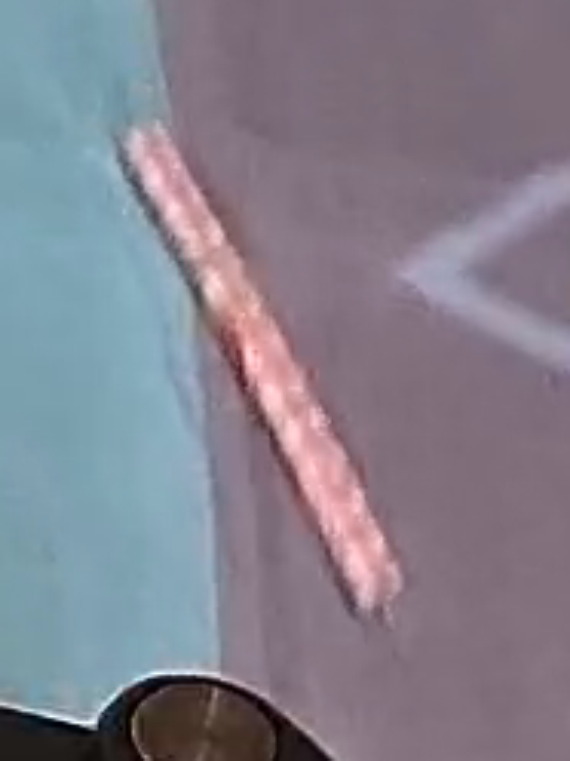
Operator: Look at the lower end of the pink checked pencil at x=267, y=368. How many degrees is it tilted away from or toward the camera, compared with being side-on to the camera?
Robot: 24 degrees toward the camera
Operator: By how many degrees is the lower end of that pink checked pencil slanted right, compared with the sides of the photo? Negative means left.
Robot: 28
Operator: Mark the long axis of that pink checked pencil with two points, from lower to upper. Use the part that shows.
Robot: x=388, y=610 and x=135, y=128
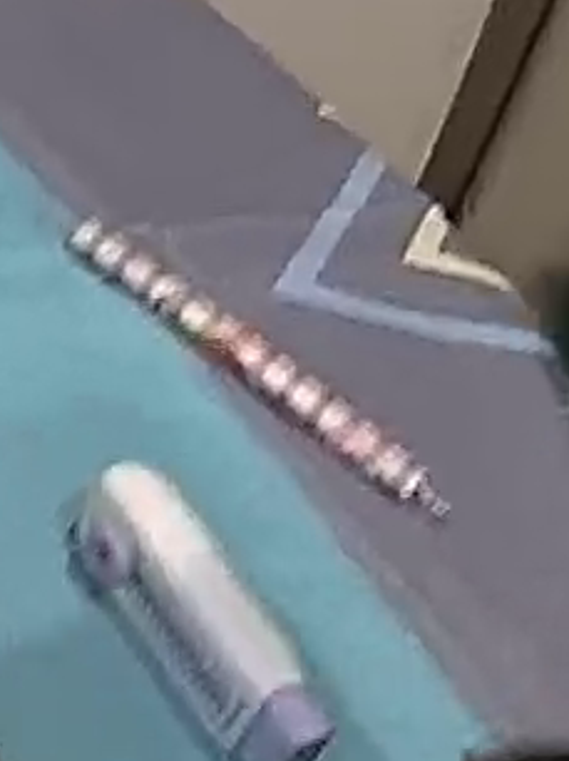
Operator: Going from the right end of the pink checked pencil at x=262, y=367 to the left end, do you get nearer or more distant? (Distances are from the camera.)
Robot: More distant
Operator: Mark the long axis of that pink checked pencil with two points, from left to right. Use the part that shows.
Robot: x=74, y=227 and x=445, y=512
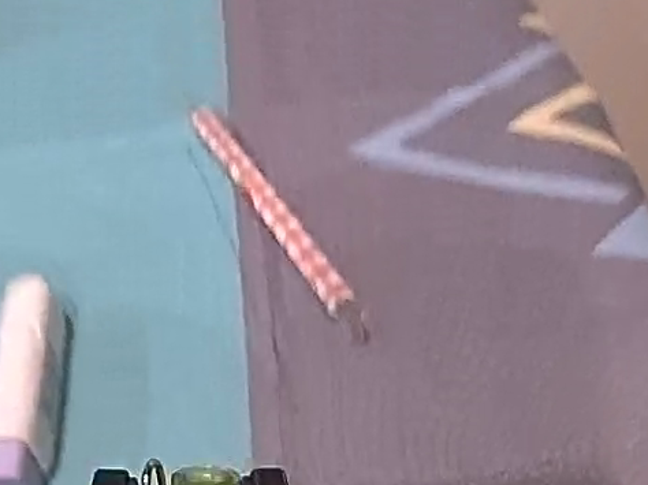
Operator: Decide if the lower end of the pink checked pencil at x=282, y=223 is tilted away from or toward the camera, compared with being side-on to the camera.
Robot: Toward the camera
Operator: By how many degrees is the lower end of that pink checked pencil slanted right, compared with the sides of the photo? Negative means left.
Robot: 37
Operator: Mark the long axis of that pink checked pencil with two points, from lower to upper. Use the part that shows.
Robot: x=366, y=338 and x=196, y=110
